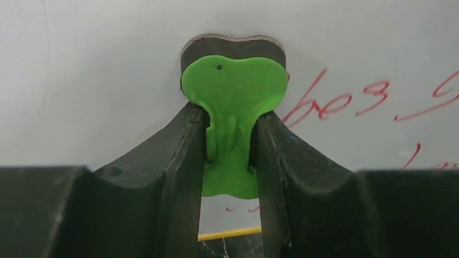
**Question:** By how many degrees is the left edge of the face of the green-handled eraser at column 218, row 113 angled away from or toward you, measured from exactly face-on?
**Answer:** 2 degrees away from me

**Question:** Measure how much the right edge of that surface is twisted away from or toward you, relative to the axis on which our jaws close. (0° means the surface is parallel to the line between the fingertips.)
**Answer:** 0 degrees

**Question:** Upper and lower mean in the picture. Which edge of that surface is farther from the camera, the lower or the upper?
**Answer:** The lower edge

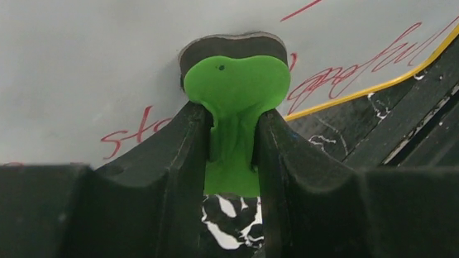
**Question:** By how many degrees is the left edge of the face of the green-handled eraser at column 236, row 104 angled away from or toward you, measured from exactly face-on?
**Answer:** 3 degrees toward me

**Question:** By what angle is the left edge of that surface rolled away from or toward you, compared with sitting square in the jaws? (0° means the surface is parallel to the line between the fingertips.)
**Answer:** 2 degrees toward me

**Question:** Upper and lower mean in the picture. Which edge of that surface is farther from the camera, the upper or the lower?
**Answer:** The lower edge

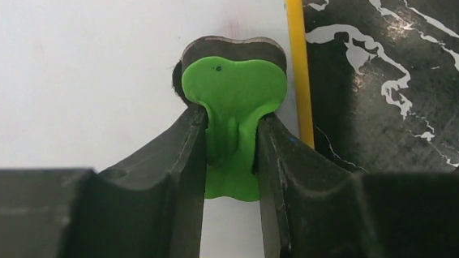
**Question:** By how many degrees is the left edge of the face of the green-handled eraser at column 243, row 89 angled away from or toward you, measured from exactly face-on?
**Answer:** 0 degrees

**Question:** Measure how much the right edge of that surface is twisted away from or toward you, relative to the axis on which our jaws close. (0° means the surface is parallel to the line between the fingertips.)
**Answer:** 1 degree toward me

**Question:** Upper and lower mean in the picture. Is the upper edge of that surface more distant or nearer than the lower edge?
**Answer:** Nearer

